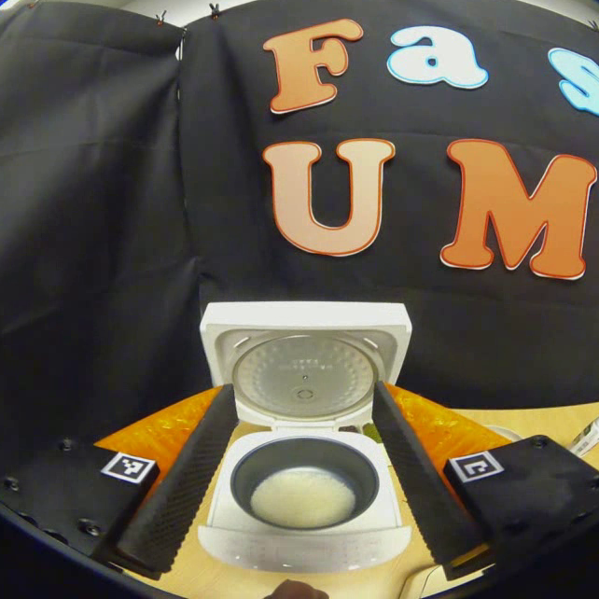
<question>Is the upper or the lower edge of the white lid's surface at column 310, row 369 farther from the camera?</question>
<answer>Lower.</answer>
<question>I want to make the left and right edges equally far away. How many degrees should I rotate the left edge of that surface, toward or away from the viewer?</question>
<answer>Turn it 2 degrees toward the viewer.</answer>
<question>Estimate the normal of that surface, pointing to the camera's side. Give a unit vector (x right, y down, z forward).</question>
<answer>[-0.05, 0.56, -0.83]</answer>
